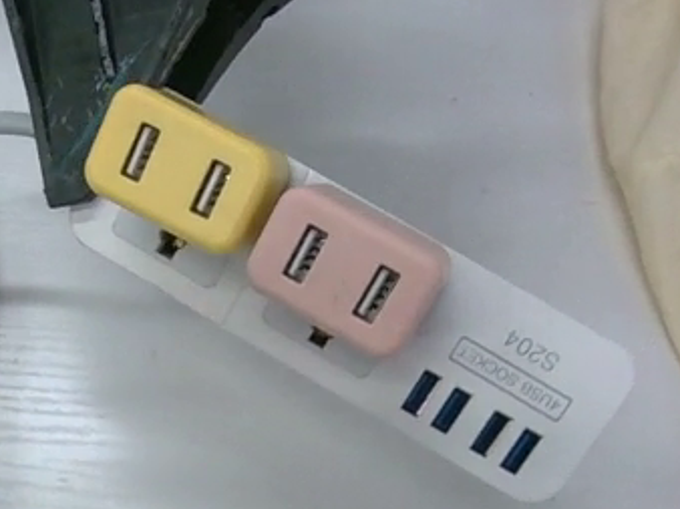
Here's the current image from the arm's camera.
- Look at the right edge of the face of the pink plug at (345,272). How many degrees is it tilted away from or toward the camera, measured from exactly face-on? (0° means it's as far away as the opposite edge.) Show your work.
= Normal (right, down, forward): (-0.11, 0.02, -0.99)
Result: 6° toward
